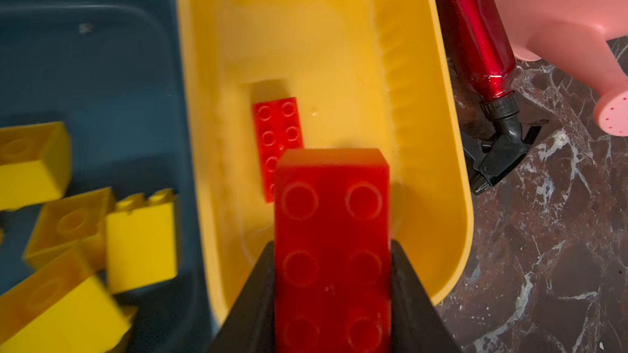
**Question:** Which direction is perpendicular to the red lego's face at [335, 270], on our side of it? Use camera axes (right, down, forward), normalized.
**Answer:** (-0.03, 0.22, -0.98)

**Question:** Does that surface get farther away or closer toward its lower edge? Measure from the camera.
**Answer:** farther away

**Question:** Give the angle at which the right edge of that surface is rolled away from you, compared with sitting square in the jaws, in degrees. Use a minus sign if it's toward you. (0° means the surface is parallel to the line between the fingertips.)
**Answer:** 2

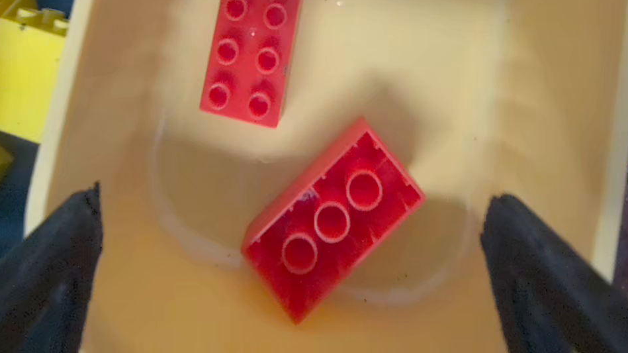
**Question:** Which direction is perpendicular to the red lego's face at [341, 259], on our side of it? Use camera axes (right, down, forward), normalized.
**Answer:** (-0.02, 0.22, -0.97)

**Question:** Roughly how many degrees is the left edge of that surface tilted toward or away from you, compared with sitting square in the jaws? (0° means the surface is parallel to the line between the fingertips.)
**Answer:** away by 5°

